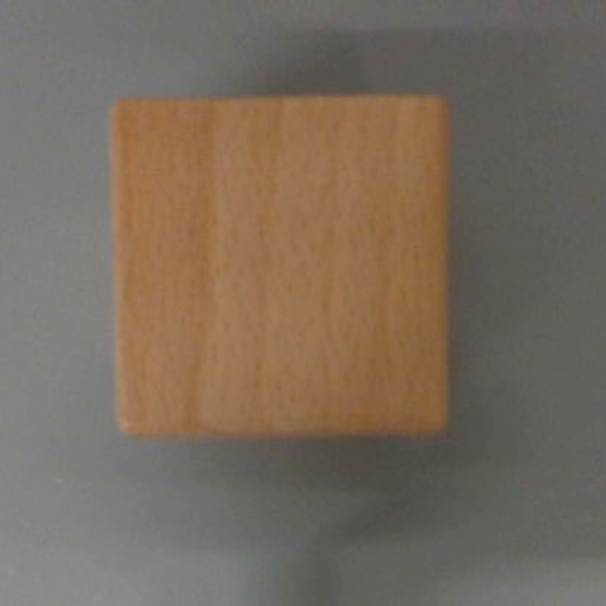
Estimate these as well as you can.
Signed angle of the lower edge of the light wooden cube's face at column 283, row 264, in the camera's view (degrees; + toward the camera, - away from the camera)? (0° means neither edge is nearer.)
4
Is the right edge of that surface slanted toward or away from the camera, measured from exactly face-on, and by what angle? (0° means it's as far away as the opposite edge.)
0°
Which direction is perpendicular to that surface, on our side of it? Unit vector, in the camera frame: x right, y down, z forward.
(0.02, -0.02, -1.00)
